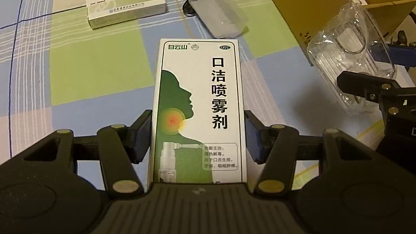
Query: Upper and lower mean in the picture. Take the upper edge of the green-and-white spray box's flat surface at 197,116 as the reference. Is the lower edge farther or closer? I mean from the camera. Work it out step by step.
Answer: Normal (right, down, forward): [0.04, -0.30, -0.95]
Result: closer
